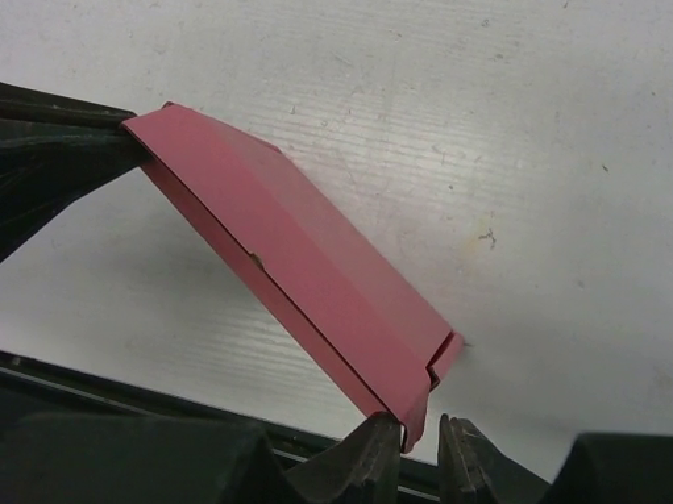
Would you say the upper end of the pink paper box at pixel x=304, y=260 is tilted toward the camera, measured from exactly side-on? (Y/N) N
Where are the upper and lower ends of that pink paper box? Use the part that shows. x=152, y=100 and x=447, y=408
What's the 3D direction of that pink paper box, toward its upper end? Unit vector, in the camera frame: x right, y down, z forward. (-0.68, -0.71, 0.15)
